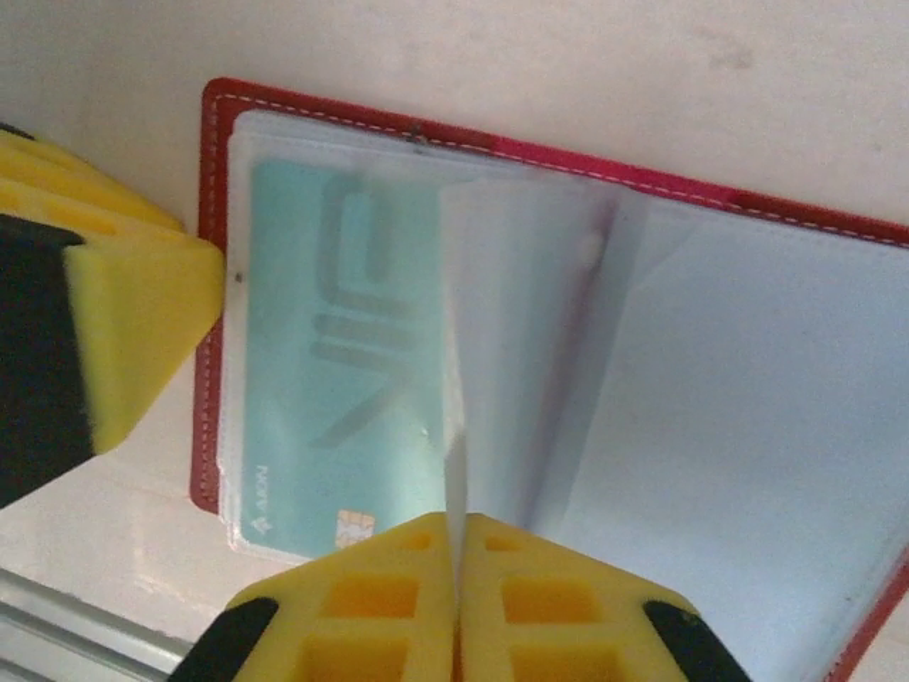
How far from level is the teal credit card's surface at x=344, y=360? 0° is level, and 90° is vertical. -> 0 degrees.
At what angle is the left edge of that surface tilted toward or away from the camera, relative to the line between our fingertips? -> Away by 13 degrees.
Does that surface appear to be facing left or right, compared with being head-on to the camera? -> Left.
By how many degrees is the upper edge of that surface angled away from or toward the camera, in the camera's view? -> Toward by 23 degrees.
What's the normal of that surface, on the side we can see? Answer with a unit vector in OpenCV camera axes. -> [-0.23, 0.33, -0.92]
